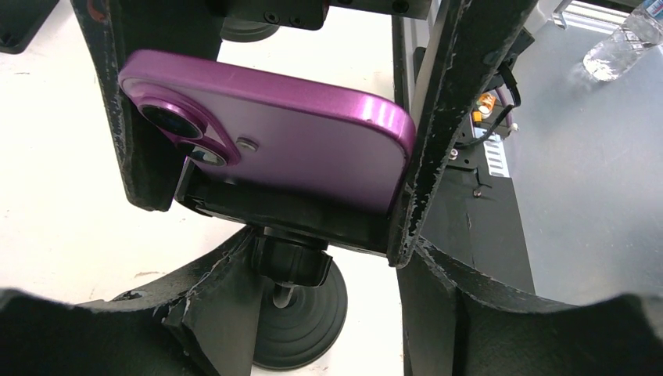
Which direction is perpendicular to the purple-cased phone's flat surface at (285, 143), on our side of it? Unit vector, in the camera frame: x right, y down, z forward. x=-0.25, y=0.87, z=-0.43
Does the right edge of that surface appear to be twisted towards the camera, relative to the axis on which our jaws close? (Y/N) Y
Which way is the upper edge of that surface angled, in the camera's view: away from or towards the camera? towards
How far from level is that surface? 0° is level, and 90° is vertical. 86°
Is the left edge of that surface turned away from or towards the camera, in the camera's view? away
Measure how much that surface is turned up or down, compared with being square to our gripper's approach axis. down by 14°
